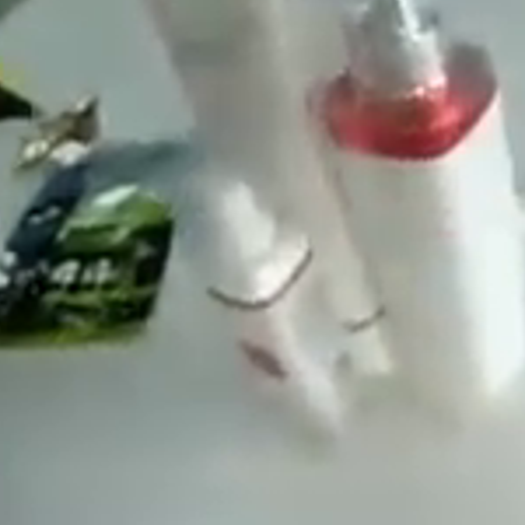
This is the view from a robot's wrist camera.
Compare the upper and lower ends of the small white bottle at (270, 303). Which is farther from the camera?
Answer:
The lower end.
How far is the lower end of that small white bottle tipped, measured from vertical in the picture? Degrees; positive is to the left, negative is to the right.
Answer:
-25
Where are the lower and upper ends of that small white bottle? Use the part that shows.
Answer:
(333, 434) and (210, 172)
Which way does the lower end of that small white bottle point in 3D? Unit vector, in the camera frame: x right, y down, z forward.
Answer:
x=0.34, y=0.74, z=0.58
